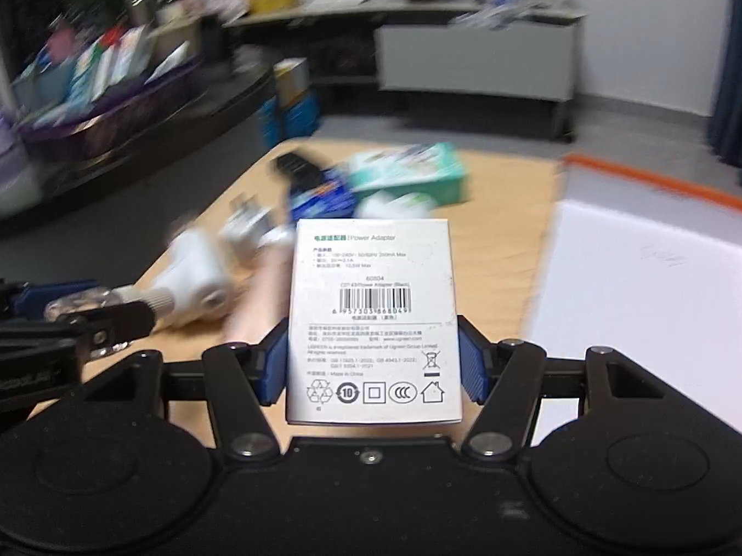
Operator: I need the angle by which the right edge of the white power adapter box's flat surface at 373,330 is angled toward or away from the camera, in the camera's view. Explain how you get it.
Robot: Normal (right, down, forward): [-0.02, -0.37, -0.93]
Result: toward the camera by 1°
